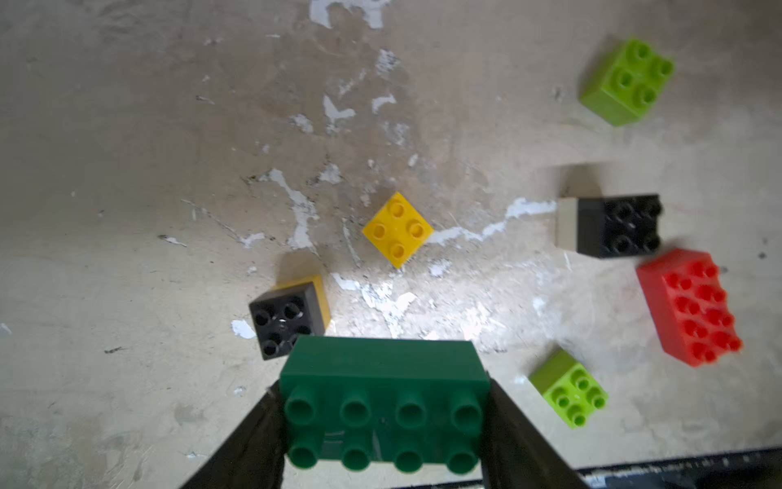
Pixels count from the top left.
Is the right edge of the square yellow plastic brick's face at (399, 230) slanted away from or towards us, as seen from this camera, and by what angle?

Away from us by 2 deg.

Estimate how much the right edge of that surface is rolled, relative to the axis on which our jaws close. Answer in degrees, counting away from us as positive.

0

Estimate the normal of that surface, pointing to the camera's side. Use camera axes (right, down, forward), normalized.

(0.01, 0.10, -0.99)

